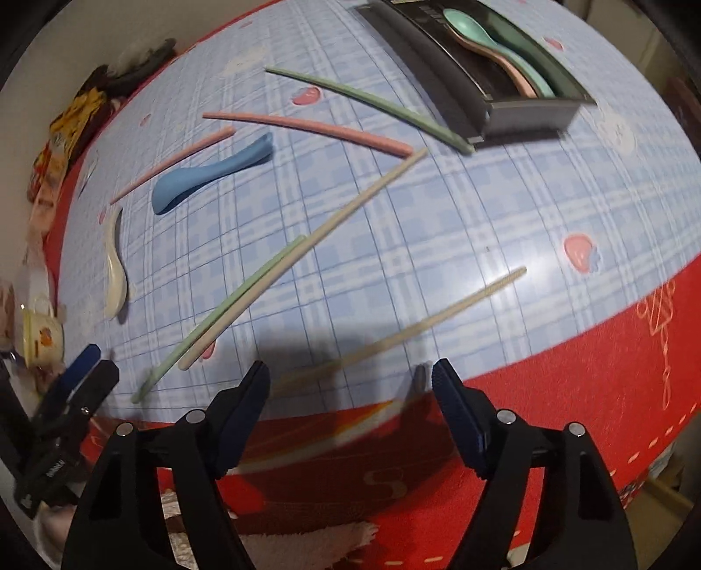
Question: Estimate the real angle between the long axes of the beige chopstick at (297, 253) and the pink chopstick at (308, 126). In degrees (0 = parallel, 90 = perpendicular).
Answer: 66°.

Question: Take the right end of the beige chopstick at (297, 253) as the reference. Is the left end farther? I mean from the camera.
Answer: Yes.

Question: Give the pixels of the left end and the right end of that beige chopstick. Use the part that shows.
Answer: (179, 368) and (427, 149)

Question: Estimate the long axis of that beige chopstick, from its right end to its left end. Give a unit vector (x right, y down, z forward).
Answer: [-0.77, 0.63, 0.10]

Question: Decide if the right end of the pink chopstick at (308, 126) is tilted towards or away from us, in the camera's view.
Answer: Towards.

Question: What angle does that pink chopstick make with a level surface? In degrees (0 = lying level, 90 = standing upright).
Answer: 1°.

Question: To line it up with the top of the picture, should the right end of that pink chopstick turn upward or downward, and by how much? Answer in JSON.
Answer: {"turn": "up", "degrees": 10}

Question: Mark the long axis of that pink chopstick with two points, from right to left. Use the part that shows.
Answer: (412, 153) and (202, 115)

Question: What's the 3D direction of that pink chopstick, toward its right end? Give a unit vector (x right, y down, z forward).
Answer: [0.85, 0.44, -0.29]

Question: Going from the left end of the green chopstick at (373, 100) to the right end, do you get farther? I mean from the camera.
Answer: No.

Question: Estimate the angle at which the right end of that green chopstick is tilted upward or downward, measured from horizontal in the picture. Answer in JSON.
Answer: {"direction": "down", "degrees": 22}

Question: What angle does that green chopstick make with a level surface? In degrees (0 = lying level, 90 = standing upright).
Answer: 0°.

